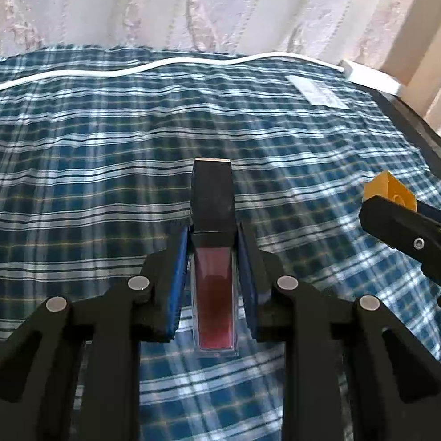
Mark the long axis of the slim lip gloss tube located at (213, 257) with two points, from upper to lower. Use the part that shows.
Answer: (214, 158) and (212, 355)
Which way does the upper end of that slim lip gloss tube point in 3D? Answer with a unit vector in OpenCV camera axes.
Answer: (-0.01, -0.92, 0.39)
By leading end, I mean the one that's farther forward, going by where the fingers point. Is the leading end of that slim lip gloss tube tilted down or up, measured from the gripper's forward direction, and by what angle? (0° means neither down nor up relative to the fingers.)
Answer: up by 39°
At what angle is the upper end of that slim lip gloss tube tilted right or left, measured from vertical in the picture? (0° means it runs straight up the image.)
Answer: right by 1°
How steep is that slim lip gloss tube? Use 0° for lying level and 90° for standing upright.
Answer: 10°
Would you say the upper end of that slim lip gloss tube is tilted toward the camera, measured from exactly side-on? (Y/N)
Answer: N
